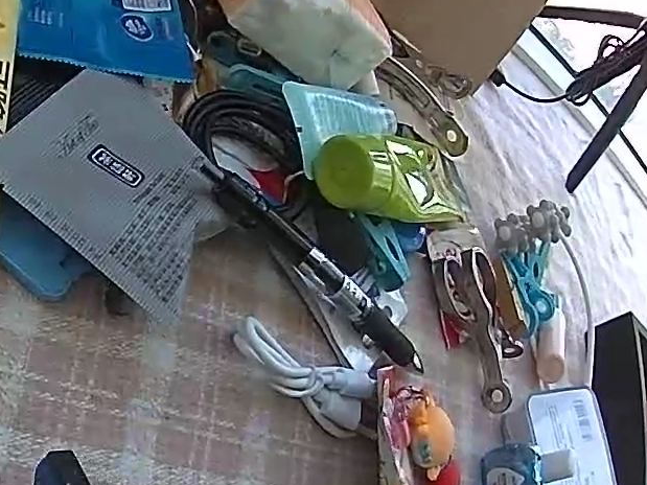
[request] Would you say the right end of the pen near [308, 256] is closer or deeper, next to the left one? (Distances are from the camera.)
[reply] deeper
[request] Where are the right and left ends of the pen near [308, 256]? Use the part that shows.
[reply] [421, 373] and [184, 149]
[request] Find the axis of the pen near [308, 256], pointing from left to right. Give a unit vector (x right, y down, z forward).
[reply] (0.61, 0.54, 0.58)
